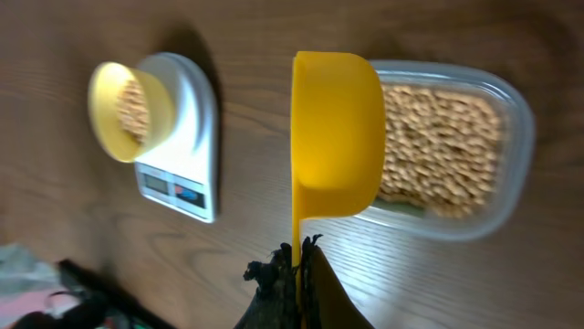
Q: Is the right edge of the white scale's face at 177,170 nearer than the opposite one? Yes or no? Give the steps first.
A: Normal (right, down, forward): x=-0.49, y=0.32, z=-0.81
Result: Yes.
